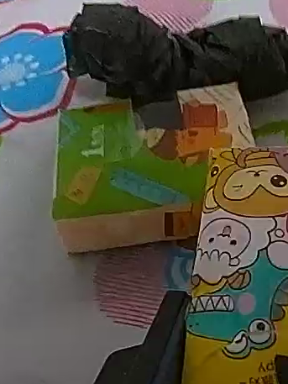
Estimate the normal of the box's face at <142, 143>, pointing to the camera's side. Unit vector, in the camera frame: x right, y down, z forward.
x=-0.15, y=-0.63, z=-0.76
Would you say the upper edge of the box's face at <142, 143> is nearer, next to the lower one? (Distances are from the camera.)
No.
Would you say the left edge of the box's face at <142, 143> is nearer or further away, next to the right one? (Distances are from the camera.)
Further away.
